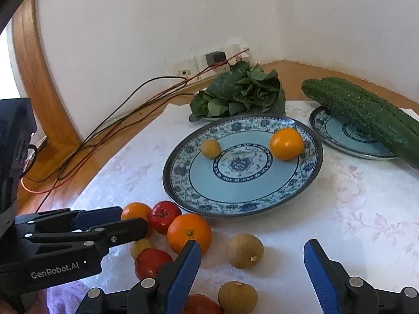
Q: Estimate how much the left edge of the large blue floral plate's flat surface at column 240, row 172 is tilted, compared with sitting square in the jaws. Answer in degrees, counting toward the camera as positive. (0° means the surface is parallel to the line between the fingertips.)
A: -7
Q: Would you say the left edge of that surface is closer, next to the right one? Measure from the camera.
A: No.
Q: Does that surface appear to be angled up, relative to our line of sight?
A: Yes.
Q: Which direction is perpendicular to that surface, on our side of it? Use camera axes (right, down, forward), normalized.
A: [-0.27, -0.78, -0.56]
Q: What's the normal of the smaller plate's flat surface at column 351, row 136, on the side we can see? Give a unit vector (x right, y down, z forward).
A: [-0.28, -0.78, -0.56]
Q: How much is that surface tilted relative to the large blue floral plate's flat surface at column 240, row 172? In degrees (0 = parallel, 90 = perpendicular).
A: 1°.
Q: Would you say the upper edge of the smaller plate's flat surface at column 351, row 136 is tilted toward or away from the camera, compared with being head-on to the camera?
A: Away from the camera.
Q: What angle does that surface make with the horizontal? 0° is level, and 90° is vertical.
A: 0°.
